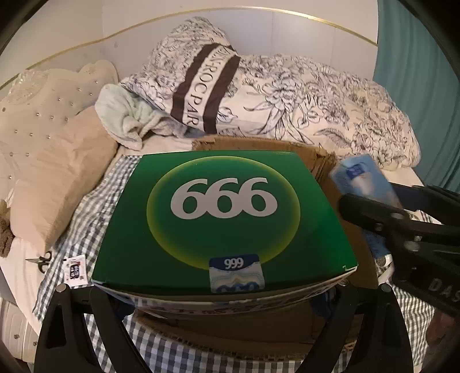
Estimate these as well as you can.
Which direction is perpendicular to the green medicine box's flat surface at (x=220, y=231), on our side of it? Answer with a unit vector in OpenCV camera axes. (0.03, -0.71, -0.71)
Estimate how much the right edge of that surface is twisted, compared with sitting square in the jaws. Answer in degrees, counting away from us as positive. -1
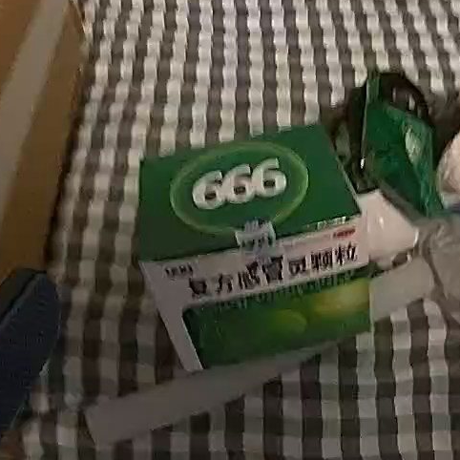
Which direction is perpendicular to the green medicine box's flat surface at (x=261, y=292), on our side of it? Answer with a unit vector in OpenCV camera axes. (0.08, 0.64, -0.76)
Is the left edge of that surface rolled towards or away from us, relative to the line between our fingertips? towards us
